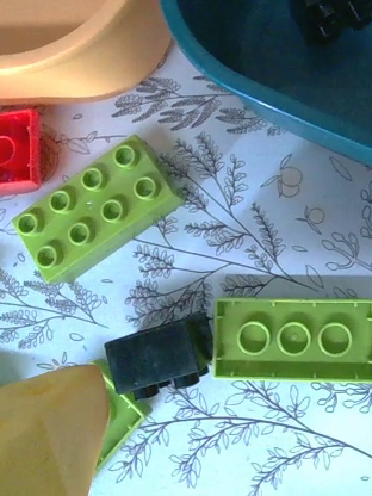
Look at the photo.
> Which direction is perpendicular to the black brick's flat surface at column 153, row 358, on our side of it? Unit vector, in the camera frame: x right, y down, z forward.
x=-0.26, y=-0.08, z=-0.96
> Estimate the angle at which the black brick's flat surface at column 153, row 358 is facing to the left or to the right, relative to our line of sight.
19 degrees to the left
